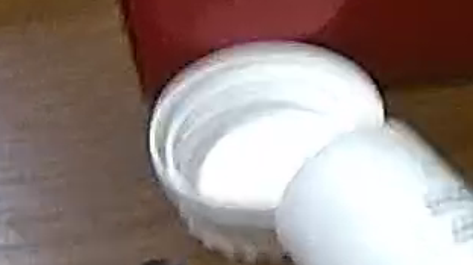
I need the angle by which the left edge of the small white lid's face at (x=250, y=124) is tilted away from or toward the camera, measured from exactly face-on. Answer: 13° away
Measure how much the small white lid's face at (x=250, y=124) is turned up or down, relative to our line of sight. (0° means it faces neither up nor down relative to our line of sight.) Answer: 42° up
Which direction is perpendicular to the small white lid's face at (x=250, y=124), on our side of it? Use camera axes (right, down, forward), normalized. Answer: (-0.18, -0.66, -0.73)
